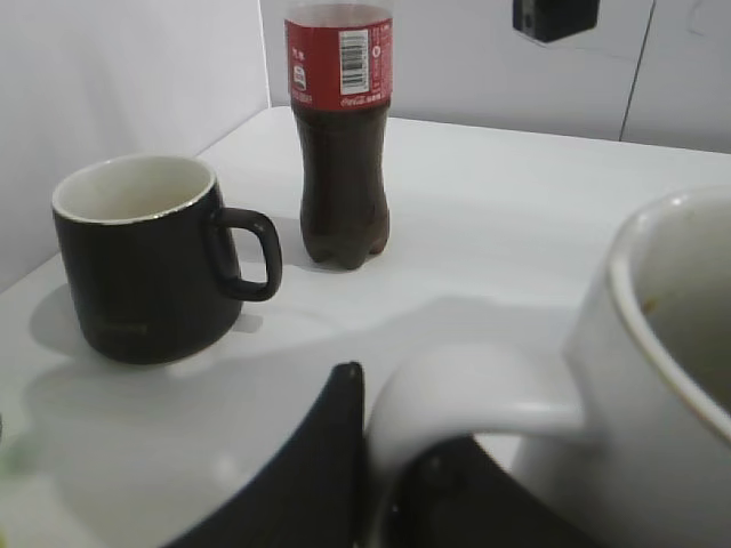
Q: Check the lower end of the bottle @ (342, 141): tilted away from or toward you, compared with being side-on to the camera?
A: Away from me.
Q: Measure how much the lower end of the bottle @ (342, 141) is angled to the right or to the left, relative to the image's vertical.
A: To the right by 2°.
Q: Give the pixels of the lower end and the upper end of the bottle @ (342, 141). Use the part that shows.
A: (346, 269) and (337, 0)
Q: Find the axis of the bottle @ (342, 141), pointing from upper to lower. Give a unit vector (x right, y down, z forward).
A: (0.01, 0.79, 0.61)
